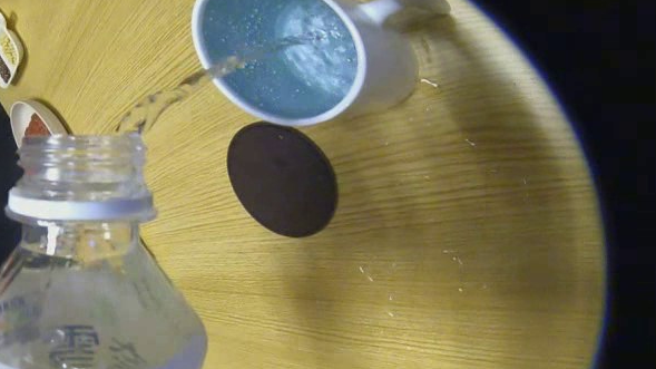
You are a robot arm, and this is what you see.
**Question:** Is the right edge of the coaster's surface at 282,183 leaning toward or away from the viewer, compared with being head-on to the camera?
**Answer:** Toward

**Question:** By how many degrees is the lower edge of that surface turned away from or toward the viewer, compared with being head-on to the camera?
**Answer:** Away by 19°

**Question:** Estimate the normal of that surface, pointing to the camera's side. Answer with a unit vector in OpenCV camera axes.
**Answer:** (-0.38, 0.28, -0.88)

